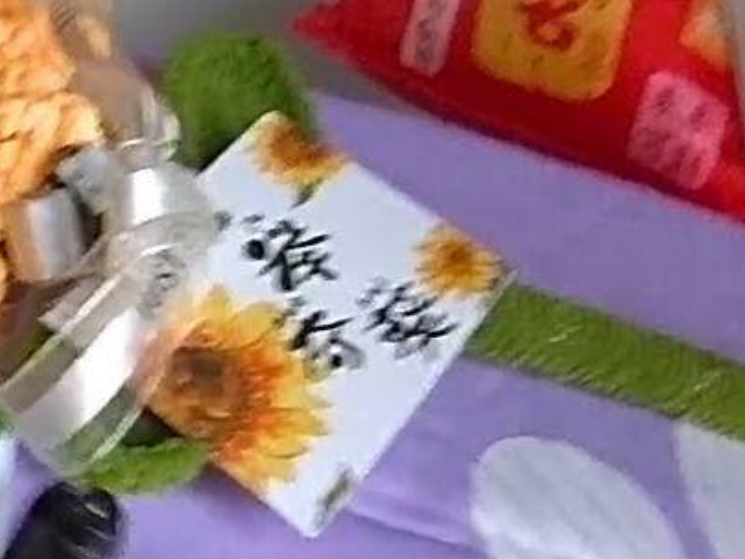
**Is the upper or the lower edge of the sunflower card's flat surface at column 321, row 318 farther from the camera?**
Upper.

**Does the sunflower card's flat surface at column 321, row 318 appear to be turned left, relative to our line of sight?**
No.

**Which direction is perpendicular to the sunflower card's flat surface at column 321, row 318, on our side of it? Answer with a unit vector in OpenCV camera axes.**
[0.27, -0.59, -0.76]

